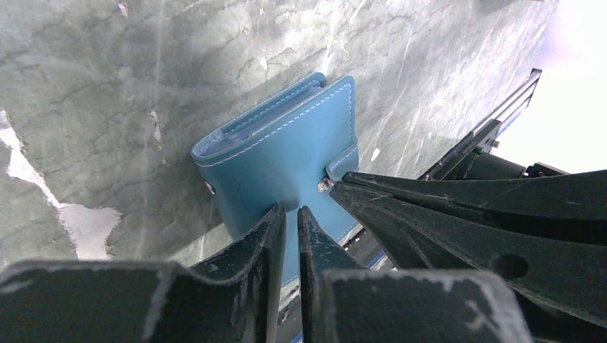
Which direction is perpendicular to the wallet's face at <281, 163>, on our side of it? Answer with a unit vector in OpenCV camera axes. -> [0.63, 0.46, -0.63]
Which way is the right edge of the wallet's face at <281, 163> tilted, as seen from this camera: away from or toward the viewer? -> Away from the viewer
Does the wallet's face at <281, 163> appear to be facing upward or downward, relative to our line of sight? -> Downward
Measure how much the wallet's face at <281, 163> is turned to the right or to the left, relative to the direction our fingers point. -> To the right by 40 degrees
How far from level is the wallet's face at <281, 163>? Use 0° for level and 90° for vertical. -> 5 degrees
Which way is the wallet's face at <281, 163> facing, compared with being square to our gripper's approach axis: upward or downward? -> Upward
